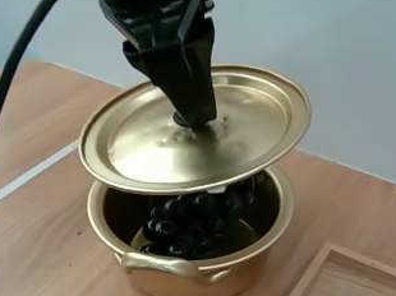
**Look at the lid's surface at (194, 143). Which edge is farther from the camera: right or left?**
Left

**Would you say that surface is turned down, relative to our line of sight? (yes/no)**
No

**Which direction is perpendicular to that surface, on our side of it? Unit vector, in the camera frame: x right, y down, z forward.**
(-0.11, -0.79, -0.60)

